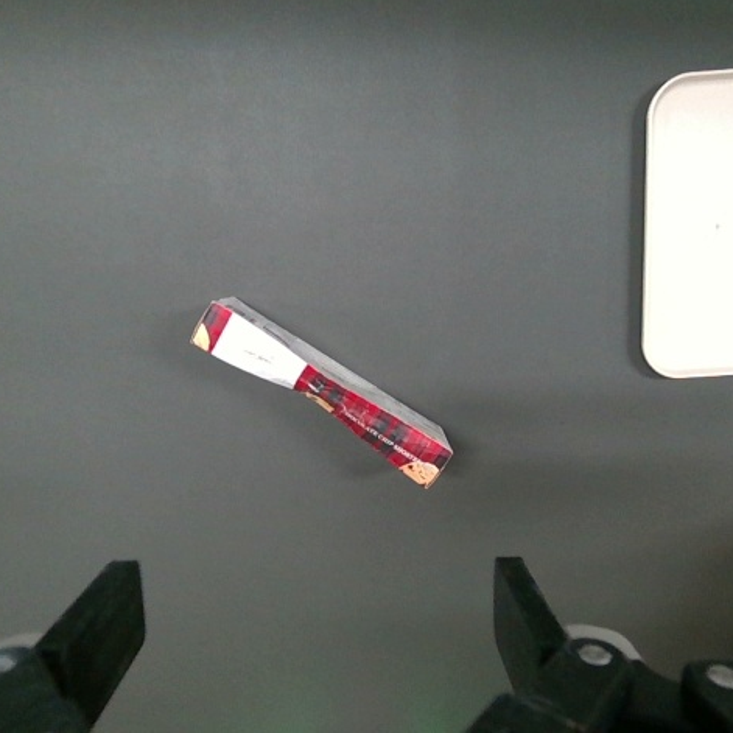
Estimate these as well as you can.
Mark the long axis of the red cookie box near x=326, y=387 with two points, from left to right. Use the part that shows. x=205, y=309 and x=446, y=463
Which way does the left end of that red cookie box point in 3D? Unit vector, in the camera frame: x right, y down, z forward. [-0.84, -0.54, -0.09]
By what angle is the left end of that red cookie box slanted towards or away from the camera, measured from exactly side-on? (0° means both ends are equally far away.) Towards by 3°
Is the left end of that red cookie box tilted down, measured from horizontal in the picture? No
